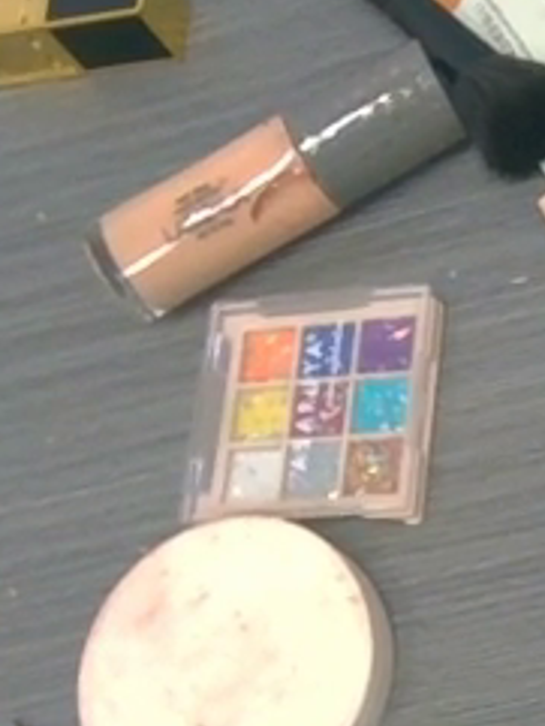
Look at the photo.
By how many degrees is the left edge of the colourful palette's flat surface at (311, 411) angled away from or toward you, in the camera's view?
Away from me by 33°.

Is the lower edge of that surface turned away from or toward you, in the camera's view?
Toward me.

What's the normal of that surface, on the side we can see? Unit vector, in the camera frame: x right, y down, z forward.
x=-0.51, y=-0.45, z=-0.73

